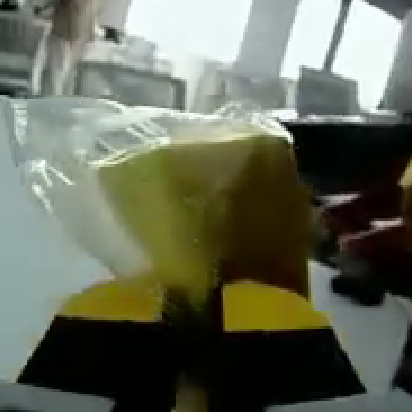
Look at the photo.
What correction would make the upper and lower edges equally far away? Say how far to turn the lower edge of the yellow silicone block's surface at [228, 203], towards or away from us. turn it 3 degrees away from us
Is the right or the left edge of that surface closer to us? left
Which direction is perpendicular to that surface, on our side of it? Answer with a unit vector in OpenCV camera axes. x=0.49, y=-0.04, z=-0.87
